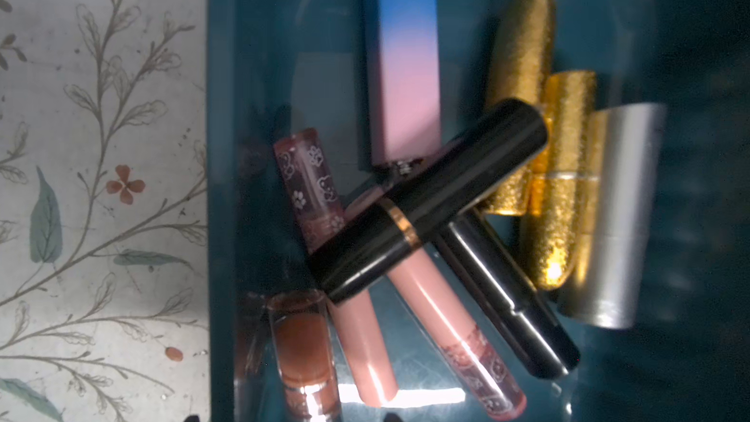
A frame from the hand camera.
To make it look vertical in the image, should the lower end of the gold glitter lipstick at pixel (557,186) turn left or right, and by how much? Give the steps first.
Ends: lower (540,289); upper (575,70)
Result: Turn it right by 9 deg.

